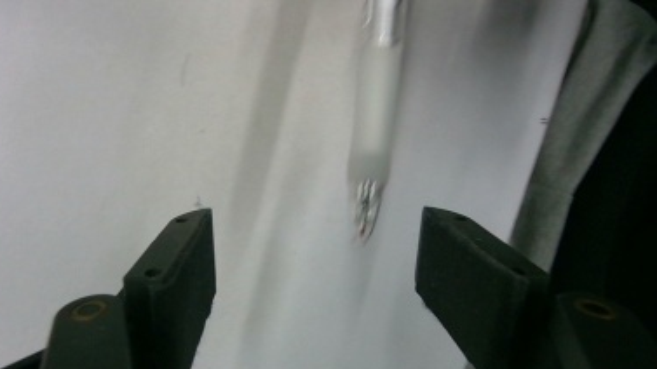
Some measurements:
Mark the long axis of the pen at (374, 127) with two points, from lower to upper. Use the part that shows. (360, 239) and (390, 0)
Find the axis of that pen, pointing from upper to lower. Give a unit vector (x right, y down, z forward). (-0.12, 0.99, -0.04)
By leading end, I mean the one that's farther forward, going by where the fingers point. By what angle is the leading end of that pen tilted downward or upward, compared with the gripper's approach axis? upward by 73°
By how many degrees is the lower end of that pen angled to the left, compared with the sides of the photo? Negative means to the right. 7
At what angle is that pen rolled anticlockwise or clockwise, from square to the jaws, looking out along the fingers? clockwise by 7°
